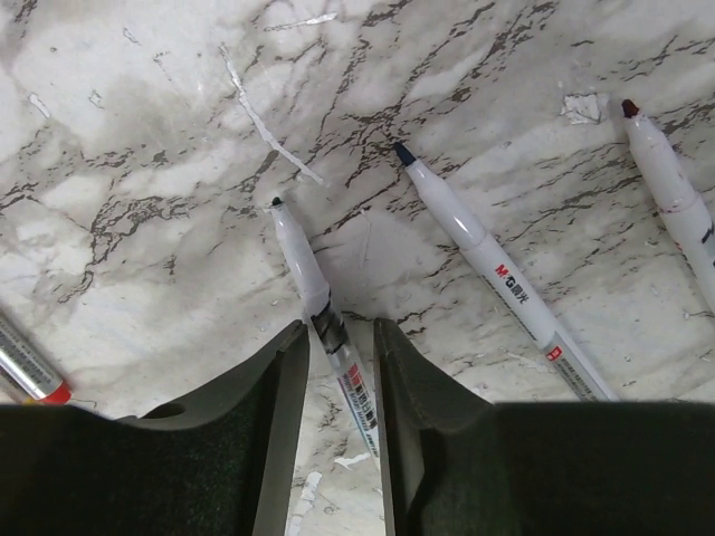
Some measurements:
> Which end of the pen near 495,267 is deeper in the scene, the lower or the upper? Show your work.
Ends: lower 605,406; upper 396,143
Axis, upper to lower (right, down, forward): [0.65, 0.70, 0.28]
Result: The lower end
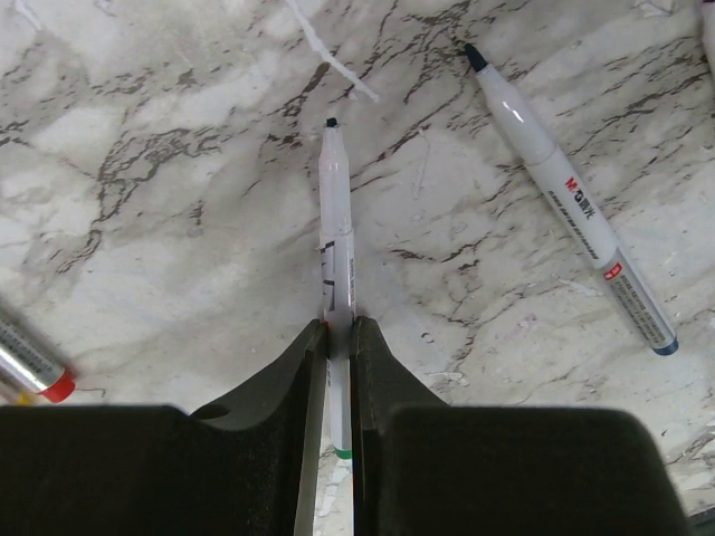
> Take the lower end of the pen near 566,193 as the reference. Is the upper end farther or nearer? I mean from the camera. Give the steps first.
Ends: upper 466,44; lower 671,353
Axis, lower to upper (right, down, forward): [-0.67, -0.63, -0.39]
Result: Nearer
